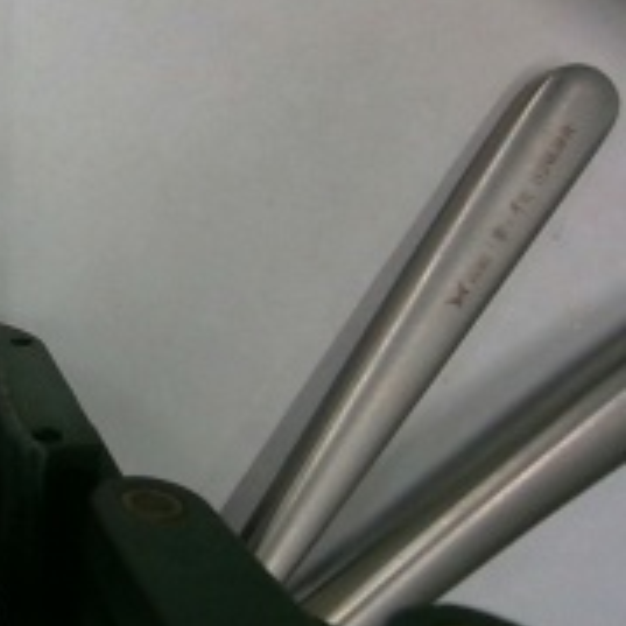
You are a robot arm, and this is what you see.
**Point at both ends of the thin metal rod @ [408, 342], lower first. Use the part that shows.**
[262, 566] and [589, 70]

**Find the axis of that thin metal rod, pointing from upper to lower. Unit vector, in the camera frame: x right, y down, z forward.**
[-0.48, 0.85, -0.21]

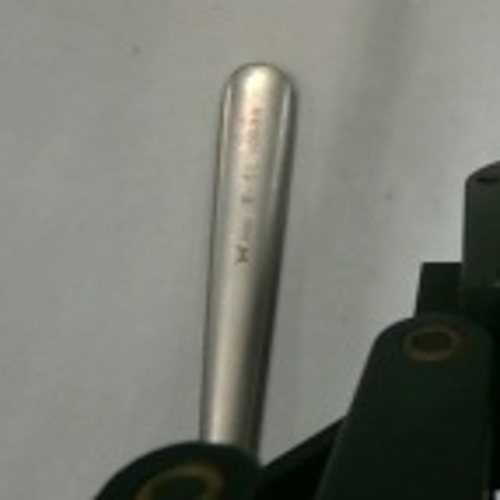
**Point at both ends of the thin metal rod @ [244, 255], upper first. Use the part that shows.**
[259, 64] and [230, 457]

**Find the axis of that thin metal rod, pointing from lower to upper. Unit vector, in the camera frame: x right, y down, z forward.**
[0.05, -1.00, -0.02]

